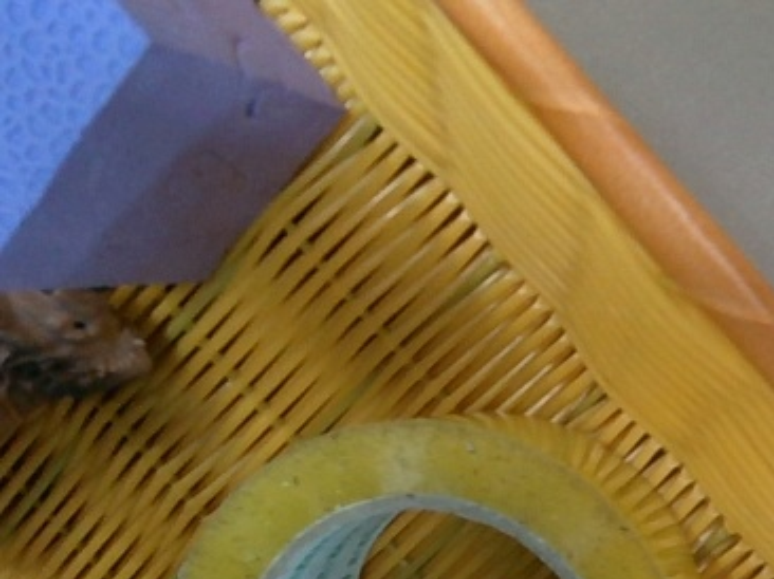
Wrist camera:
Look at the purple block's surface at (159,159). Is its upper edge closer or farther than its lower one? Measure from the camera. Closer.
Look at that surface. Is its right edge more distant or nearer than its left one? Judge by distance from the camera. More distant.
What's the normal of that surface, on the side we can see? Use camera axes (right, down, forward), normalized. (0.63, 0.71, -0.31)
